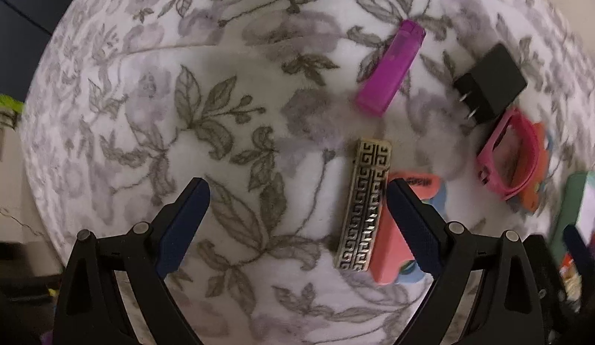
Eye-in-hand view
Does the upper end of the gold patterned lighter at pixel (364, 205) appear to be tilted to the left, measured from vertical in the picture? no
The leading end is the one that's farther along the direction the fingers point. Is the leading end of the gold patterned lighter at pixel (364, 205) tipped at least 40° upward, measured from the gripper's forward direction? yes
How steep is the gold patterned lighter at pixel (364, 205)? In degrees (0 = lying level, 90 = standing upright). 1°
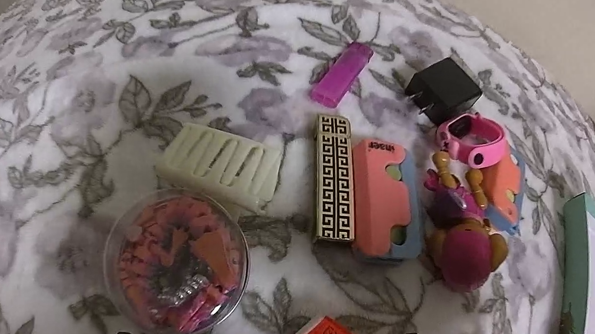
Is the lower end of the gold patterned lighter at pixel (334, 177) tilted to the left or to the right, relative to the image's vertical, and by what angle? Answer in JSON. {"direction": "right", "degrees": 2}
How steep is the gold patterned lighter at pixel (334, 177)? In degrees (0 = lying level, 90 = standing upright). 2°
